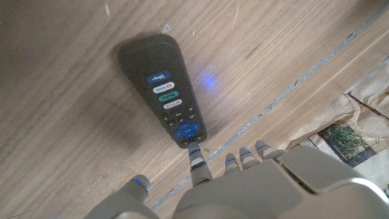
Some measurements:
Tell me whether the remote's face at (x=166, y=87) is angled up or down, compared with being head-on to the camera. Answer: down
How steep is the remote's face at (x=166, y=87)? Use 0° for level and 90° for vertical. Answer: 4 degrees
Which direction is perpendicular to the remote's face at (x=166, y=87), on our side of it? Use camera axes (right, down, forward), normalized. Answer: x=0.35, y=0.65, z=-0.68
